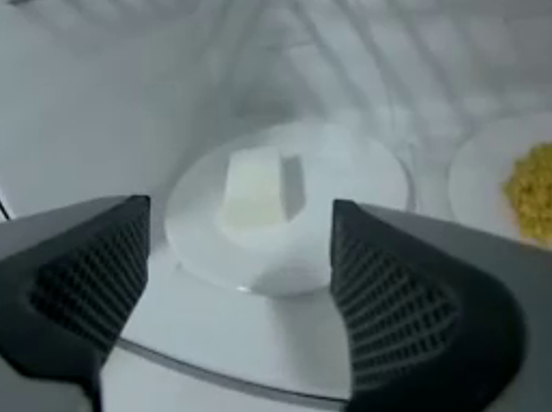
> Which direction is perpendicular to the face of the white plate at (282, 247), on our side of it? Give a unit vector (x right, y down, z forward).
(-0.18, -0.71, -0.68)
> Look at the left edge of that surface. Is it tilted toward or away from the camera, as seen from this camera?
away
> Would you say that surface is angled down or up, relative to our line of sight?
up
